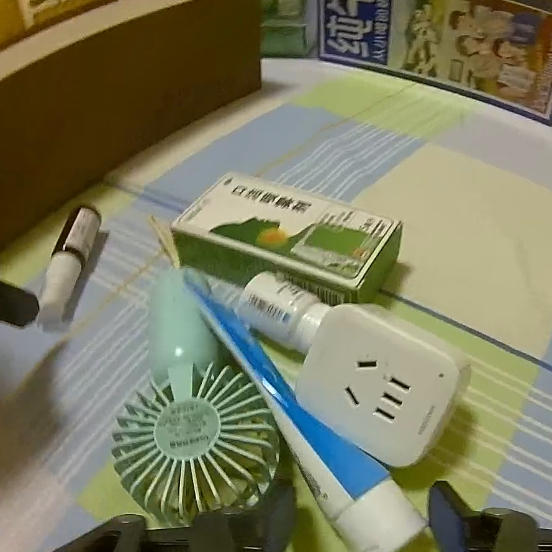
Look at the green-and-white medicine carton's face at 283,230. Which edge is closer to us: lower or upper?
Lower
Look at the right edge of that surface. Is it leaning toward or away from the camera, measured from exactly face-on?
Toward
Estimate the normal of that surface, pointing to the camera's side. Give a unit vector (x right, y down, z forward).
(-0.12, -0.68, -0.72)
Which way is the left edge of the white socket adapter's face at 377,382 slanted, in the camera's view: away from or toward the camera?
Away
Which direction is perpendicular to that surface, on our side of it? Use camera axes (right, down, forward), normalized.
(-0.51, -0.12, -0.85)
